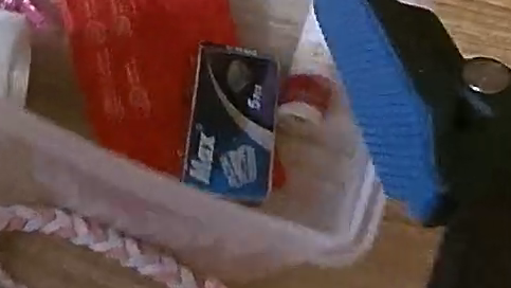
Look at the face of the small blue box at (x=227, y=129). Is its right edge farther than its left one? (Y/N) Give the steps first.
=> Normal (right, down, forward): (0.32, -0.18, -0.93)
Result: Y
